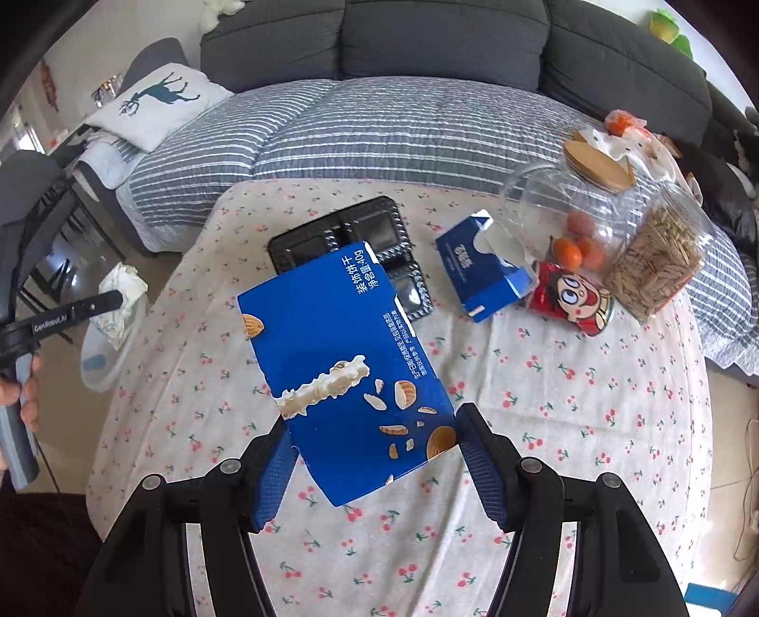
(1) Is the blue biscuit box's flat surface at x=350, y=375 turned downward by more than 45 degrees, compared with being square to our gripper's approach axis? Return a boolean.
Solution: False
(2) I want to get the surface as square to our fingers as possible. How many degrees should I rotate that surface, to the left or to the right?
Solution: Turn it 4 degrees to the left
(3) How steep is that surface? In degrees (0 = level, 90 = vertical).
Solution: 17 degrees
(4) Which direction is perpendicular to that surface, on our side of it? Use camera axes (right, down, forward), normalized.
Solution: x=0.07, y=-0.31, z=-0.95
